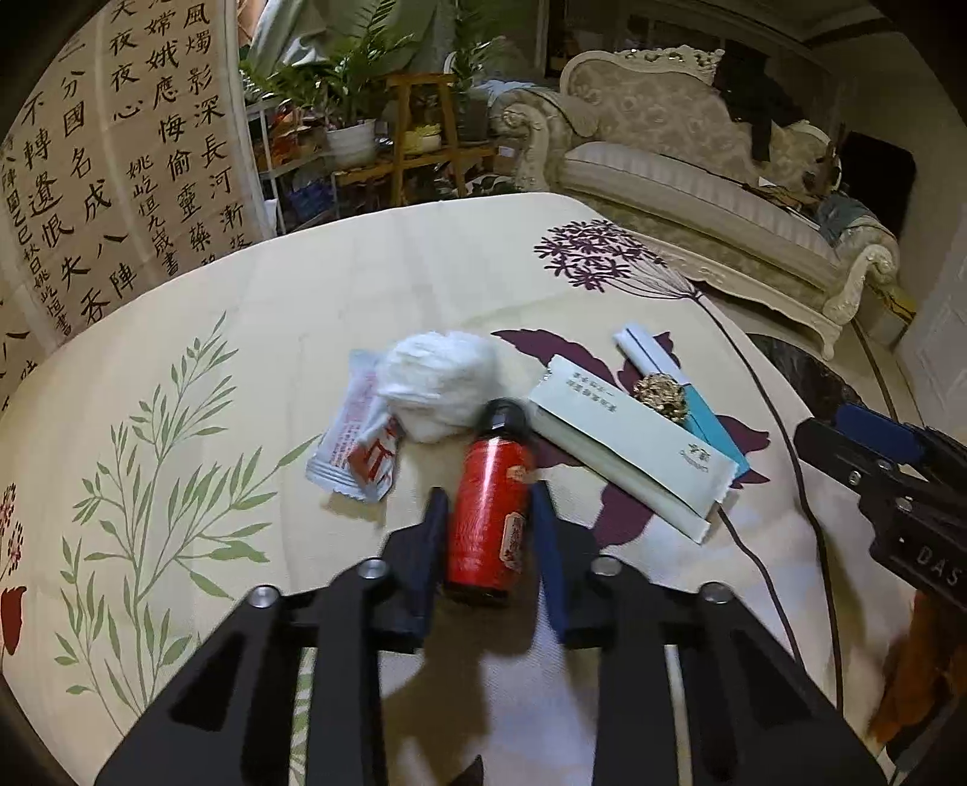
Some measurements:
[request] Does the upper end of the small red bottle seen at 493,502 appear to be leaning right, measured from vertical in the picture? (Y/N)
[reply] Y
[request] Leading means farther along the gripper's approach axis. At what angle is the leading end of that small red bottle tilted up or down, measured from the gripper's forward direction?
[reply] 38° up.
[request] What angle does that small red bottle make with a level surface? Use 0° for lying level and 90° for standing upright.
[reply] 2°.
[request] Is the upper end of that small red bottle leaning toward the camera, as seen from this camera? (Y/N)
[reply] N
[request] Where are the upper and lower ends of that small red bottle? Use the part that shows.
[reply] 510,399 and 476,605
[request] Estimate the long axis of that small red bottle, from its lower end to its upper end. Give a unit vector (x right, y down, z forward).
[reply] x=0.17, y=-0.77, z=0.62
